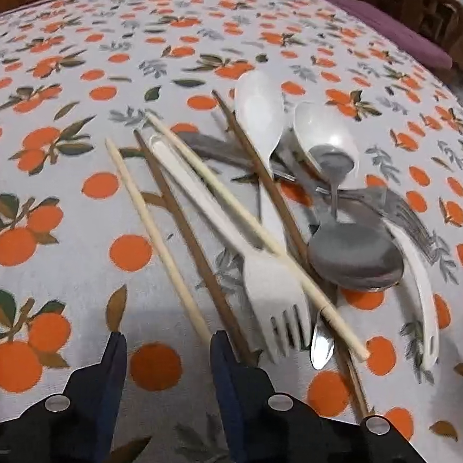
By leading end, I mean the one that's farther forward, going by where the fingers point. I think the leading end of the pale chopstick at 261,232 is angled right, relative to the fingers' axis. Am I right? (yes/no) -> No.
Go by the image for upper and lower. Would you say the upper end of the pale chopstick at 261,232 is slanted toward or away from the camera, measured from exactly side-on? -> Away.
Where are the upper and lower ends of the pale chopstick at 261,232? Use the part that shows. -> 144,113 and 366,360
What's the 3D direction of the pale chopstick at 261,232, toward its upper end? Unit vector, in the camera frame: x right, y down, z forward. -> [-0.56, -0.66, 0.50]
